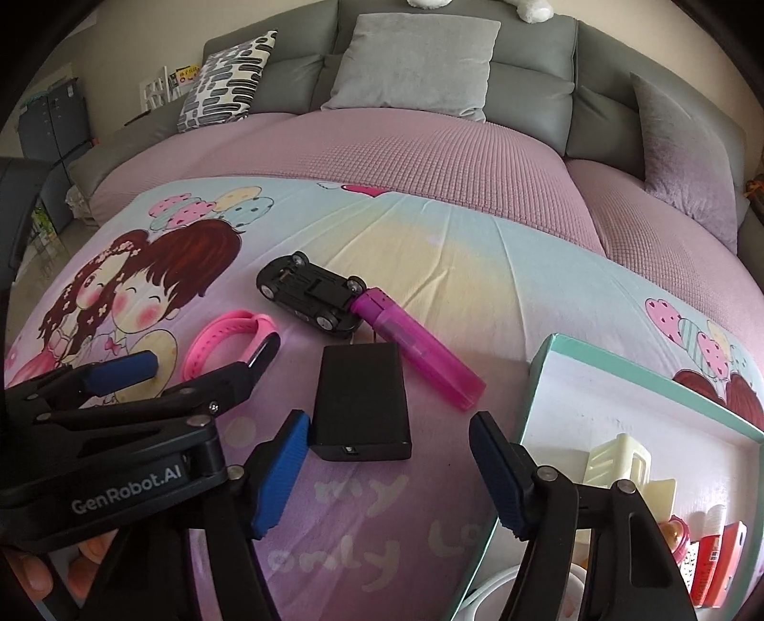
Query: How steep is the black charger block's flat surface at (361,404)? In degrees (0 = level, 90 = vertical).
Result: 5 degrees
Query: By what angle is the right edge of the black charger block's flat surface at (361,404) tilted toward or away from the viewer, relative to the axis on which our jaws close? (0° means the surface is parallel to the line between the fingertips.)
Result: 3 degrees toward the viewer
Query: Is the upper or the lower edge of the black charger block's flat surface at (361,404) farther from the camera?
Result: the upper edge
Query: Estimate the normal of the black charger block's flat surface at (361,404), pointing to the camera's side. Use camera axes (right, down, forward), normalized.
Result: [-0.07, -0.67, -0.74]
